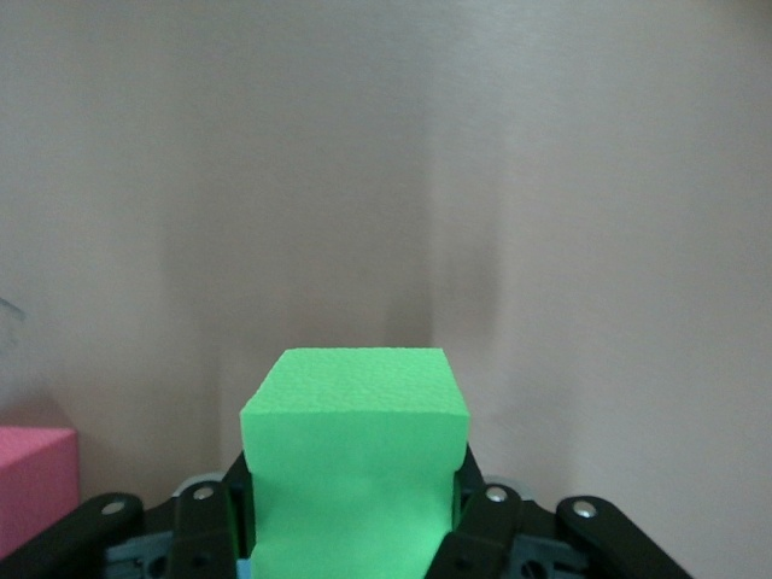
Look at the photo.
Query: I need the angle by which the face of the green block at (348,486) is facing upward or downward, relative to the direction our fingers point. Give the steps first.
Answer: Normal (right, down, forward): x=0.01, y=0.19, z=-0.98
Fingers: x=0.01, y=-0.08, z=1.00
Result: Down by 7°
